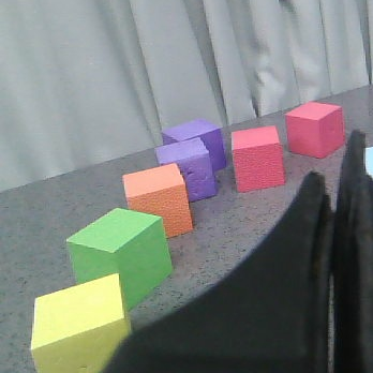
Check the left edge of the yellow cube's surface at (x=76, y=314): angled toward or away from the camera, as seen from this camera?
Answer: Away from the camera
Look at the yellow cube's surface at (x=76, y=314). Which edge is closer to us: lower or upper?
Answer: The lower edge
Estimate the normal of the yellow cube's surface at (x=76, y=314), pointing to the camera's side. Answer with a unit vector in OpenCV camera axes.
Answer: (-0.18, -0.89, -0.43)
